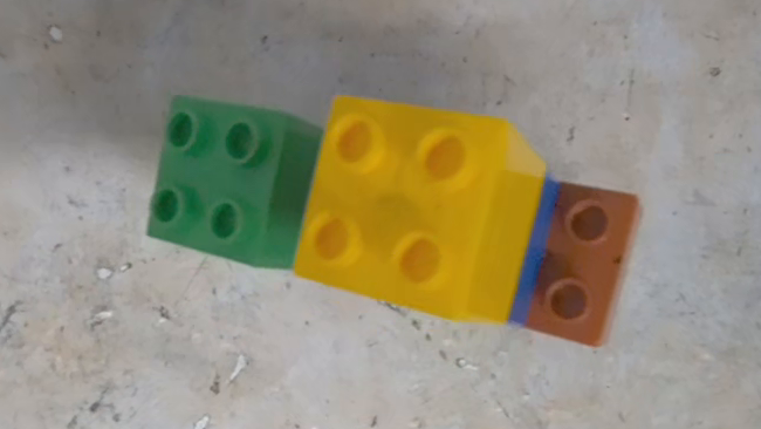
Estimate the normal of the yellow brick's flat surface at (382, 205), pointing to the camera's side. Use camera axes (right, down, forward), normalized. (-0.20, -0.01, -0.98)
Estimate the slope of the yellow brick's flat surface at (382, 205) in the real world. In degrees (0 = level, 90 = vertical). 32 degrees
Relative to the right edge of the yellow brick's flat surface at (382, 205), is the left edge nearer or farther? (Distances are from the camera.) Farther
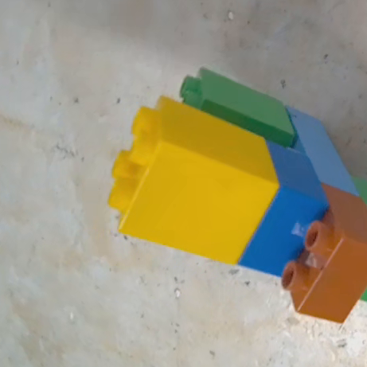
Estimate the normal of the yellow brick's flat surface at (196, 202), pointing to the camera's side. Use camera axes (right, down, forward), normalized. (-0.06, 0.52, -0.85)
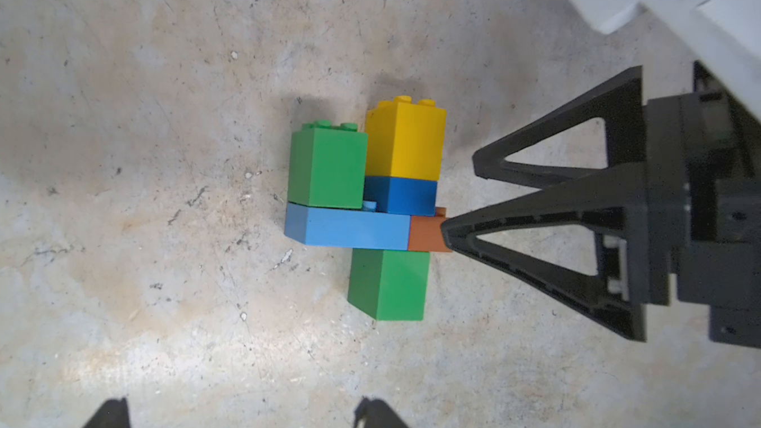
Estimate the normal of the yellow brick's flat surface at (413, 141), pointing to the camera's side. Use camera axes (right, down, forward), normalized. (0.54, 0.10, -0.84)
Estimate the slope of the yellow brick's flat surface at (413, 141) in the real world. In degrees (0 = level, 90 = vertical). 3 degrees
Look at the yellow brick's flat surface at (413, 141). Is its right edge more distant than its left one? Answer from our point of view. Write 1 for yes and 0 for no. 1
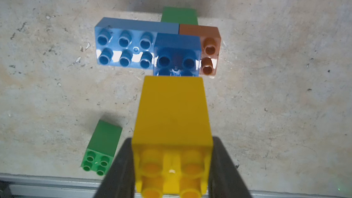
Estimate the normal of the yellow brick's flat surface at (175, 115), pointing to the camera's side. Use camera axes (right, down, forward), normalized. (0.03, -0.73, -0.68)
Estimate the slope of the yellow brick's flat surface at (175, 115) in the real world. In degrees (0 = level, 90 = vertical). 89 degrees
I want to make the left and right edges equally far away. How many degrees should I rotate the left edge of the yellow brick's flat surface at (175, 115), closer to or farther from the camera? Turn it 2 degrees farther from the camera
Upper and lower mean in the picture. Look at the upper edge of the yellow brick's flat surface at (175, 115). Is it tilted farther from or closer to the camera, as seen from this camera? Farther from the camera
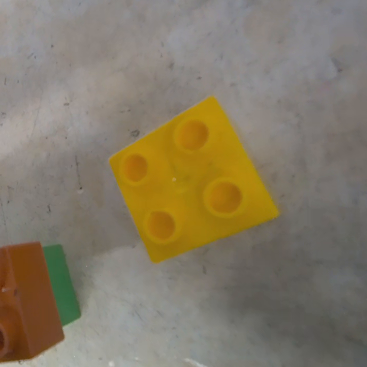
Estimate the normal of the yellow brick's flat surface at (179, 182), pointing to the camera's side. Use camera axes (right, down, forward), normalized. (-0.22, -0.05, -0.97)
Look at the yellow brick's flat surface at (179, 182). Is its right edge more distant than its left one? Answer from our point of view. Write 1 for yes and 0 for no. 0
